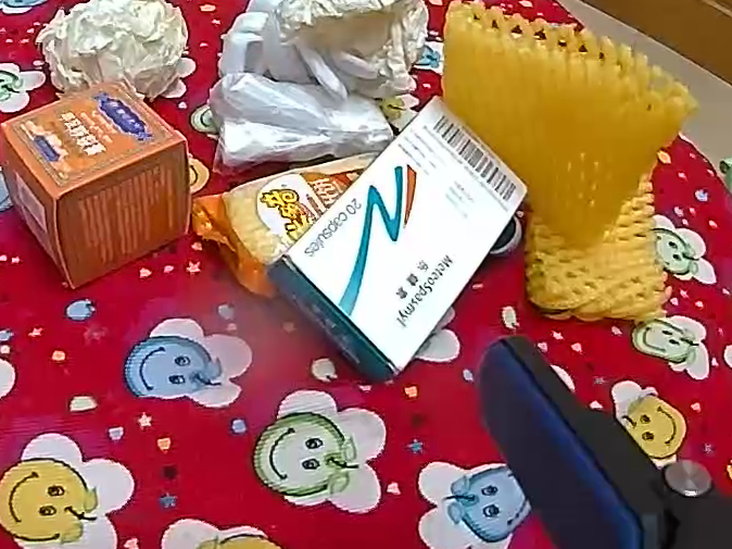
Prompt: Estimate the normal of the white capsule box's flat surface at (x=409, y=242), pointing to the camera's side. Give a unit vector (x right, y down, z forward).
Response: [0.44, -0.28, -0.85]

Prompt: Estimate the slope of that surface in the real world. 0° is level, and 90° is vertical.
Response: 25°

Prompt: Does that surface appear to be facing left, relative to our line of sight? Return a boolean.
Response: false

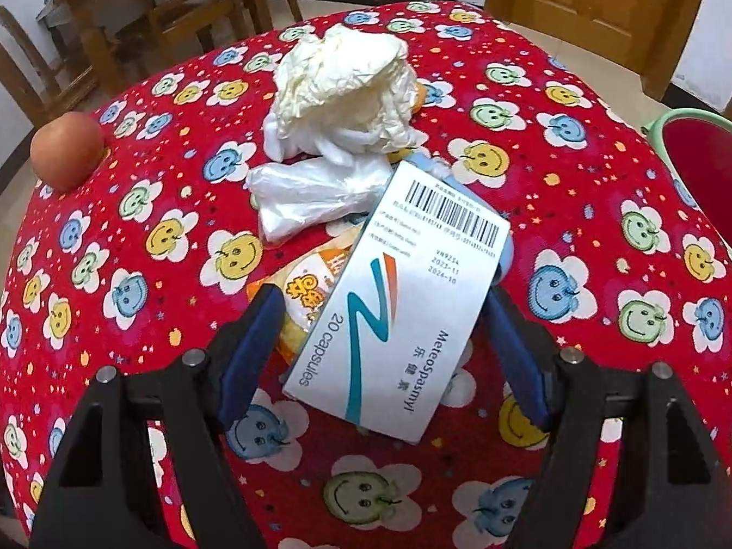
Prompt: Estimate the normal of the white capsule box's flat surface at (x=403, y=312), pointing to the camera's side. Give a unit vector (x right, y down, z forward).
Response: [0.16, -0.10, -0.98]

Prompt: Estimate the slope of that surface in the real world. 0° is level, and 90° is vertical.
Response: 24°

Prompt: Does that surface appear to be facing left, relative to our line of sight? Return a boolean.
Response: false

